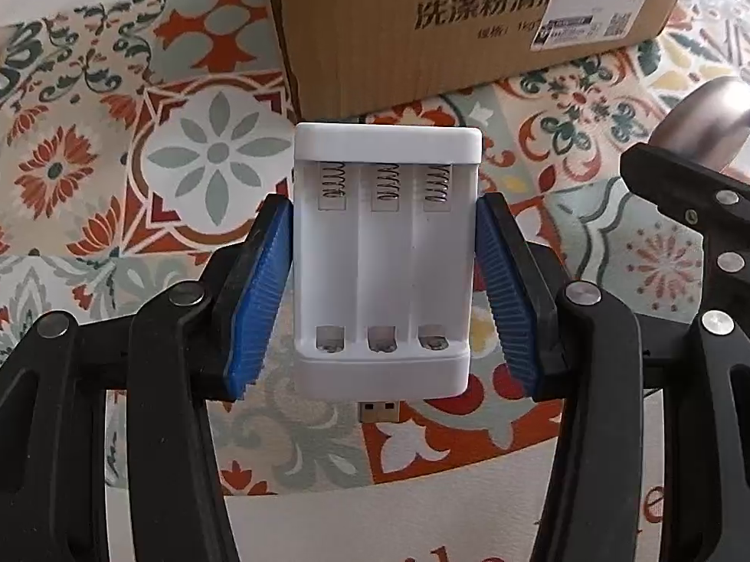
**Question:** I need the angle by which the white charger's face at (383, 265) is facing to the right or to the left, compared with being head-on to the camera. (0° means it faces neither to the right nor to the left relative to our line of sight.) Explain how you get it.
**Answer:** Normal (right, down, forward): x=0.02, y=0.11, z=-0.99
Result: right by 2°

